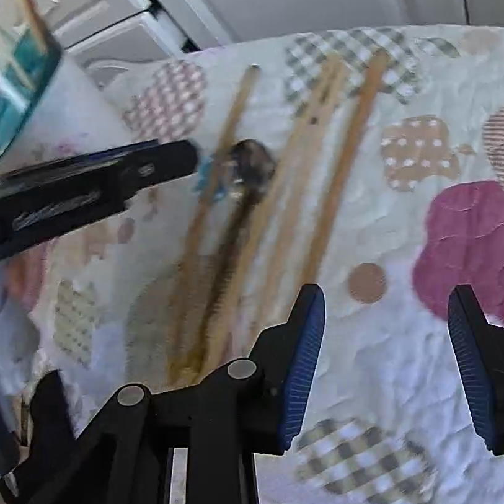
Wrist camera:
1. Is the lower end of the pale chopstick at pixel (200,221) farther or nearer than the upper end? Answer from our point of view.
Nearer.
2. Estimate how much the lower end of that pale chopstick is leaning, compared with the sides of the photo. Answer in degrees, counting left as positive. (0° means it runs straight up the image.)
15
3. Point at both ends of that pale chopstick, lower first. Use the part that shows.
(167,381) and (254,65)
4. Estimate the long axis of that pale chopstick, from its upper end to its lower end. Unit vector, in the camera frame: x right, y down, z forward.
(-0.22, 0.96, -0.19)
